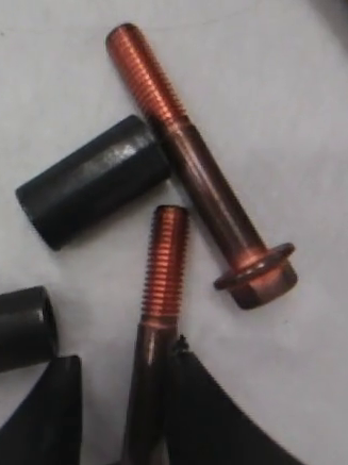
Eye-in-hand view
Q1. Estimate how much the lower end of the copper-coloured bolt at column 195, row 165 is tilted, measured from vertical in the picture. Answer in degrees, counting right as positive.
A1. 30

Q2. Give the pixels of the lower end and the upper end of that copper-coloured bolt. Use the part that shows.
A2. column 272, row 299 and column 118, row 26

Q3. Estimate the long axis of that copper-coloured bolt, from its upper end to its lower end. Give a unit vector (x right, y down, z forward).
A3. [0.48, 0.87, -0.04]

